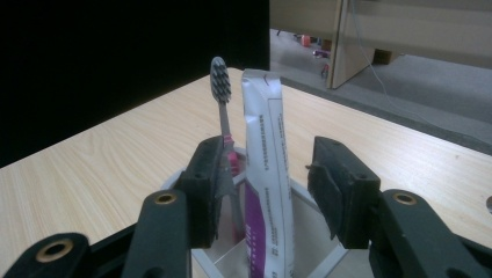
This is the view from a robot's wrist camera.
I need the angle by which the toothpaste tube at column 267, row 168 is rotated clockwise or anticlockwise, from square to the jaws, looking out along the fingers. 4 deg anticlockwise.
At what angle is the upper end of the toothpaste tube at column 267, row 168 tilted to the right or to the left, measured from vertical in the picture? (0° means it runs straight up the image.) 3 deg to the left.
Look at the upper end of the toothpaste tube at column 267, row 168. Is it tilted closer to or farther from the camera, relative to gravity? Farther from the camera.
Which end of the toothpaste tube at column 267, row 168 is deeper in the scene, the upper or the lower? The lower end.
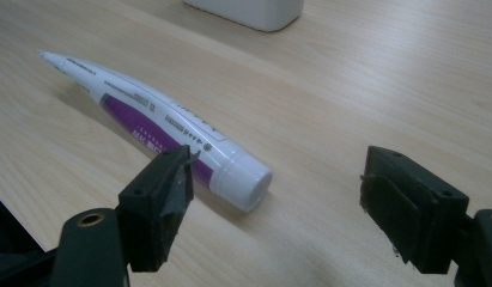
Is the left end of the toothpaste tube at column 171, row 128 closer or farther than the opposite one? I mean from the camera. Farther.
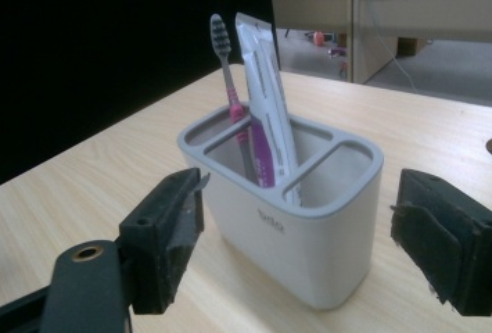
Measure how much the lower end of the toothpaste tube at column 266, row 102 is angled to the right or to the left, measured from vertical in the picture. 10 deg to the right.
